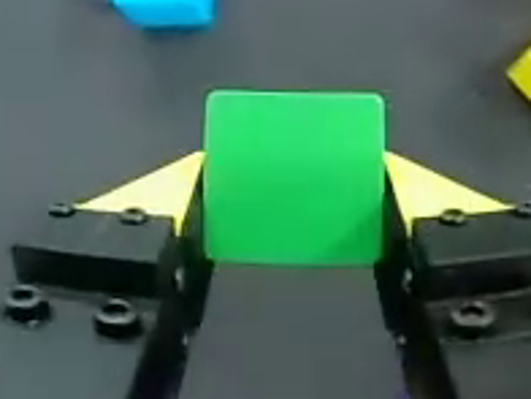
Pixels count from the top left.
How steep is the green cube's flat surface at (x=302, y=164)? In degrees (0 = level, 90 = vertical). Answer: 10 deg
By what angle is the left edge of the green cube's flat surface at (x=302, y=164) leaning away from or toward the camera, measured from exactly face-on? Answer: 0 deg
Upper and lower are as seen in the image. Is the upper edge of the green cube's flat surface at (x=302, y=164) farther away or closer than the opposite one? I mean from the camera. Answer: Farther away
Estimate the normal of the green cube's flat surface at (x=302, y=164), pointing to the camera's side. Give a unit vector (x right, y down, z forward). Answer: [-0.06, -0.13, -0.99]
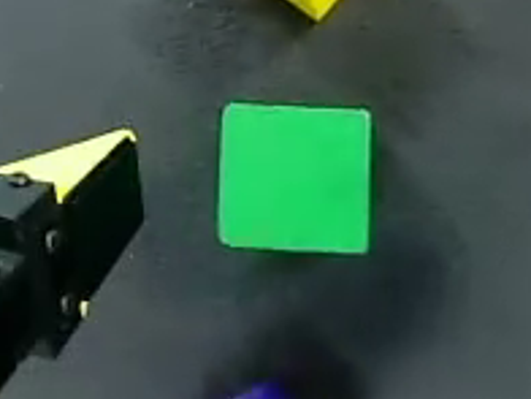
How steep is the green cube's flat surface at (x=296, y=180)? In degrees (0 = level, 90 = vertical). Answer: 0 deg
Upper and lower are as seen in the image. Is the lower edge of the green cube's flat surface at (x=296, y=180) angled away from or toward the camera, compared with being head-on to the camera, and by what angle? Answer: Away by 3 deg
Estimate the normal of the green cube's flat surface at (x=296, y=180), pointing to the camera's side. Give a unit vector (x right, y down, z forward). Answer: [-0.15, 0.08, -0.99]
